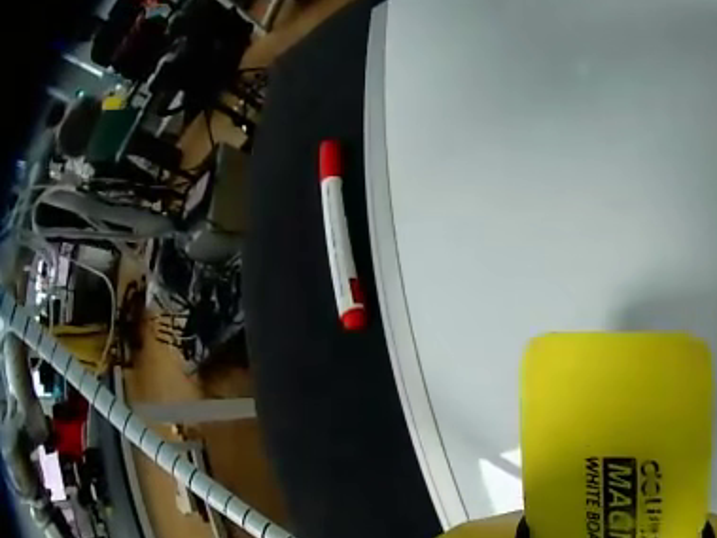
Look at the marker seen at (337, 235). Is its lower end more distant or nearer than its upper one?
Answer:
Nearer.
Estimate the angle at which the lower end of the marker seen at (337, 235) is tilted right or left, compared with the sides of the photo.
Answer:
Right by 9 degrees.
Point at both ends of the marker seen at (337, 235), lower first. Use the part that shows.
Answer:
(356, 329) and (327, 140)
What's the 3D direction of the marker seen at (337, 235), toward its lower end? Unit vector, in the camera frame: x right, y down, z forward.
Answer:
(0.22, 0.85, -0.48)
